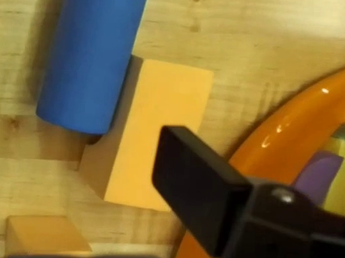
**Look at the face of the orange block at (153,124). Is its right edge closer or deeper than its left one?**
deeper

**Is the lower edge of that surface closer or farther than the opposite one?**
farther

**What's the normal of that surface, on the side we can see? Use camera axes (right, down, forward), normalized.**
x=0.47, y=0.28, z=-0.84

